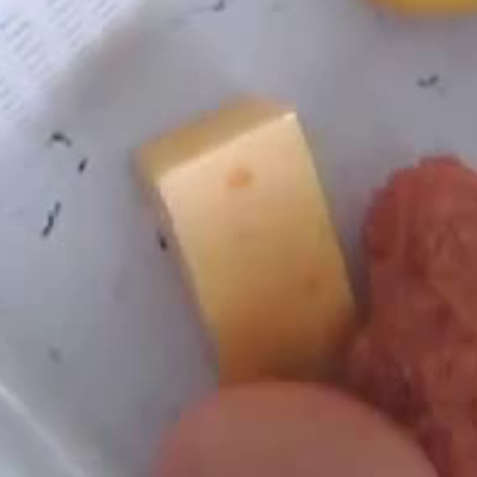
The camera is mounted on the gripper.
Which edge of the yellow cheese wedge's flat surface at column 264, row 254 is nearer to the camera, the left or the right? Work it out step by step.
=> Normal (right, down, forward): [0.27, 0.41, -0.87]
Result: Left.
